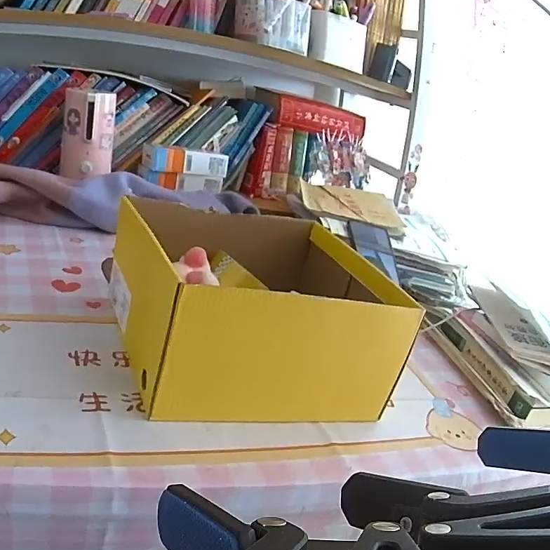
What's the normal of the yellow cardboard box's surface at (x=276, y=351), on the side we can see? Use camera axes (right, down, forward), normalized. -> [0.41, 0.43, -0.80]
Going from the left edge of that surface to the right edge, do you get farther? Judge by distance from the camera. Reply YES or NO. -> YES
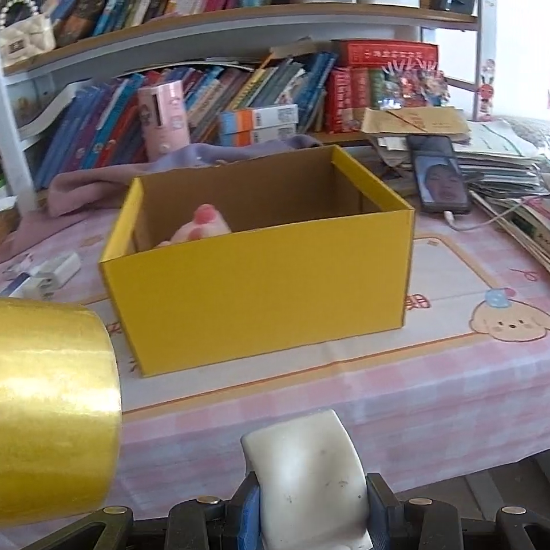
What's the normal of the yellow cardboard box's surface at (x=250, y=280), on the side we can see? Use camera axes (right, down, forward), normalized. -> [0.18, 0.51, -0.84]
